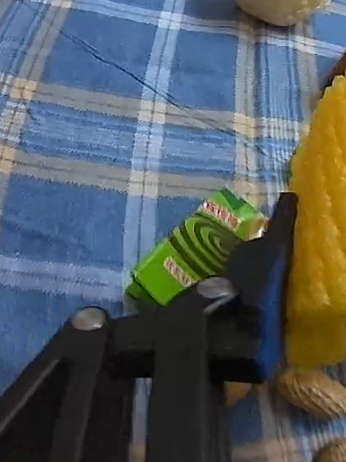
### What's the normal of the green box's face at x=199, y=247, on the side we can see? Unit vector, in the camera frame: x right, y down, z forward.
[0.41, -0.37, -0.84]

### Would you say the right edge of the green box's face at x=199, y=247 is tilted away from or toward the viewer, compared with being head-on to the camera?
away

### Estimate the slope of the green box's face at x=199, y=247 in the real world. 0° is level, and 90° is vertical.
19°

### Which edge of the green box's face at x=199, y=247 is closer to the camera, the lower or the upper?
lower

